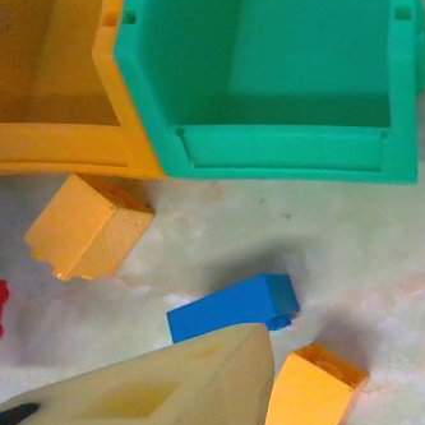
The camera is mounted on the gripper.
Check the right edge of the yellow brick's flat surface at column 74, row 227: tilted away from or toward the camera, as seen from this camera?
Toward.
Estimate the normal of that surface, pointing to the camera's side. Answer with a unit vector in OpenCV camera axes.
x=-0.47, y=-0.13, z=-0.87
